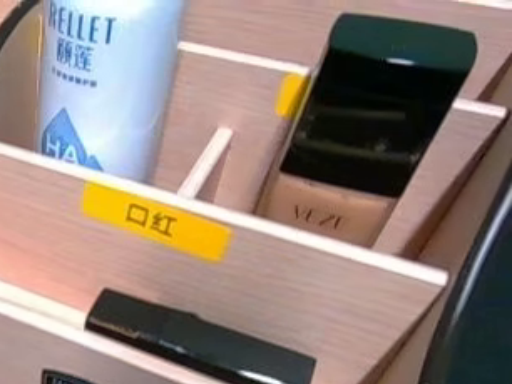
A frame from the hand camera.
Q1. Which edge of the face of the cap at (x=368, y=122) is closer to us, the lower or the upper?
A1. upper

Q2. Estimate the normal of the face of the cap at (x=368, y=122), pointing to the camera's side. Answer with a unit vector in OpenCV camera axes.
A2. [-0.14, 0.50, -0.85]

